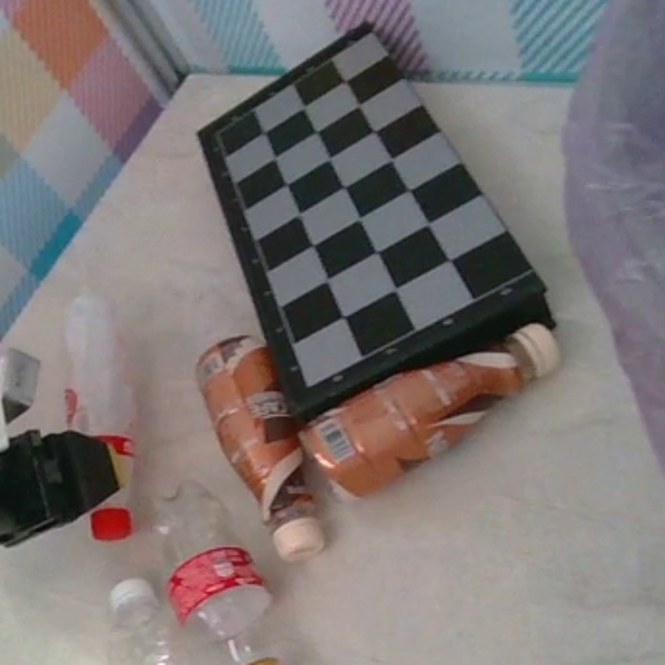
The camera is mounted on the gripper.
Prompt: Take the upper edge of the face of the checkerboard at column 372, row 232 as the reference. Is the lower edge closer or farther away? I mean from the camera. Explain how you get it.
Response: Normal (right, down, forward): x=-0.37, y=-0.55, z=-0.75
Result: Closer

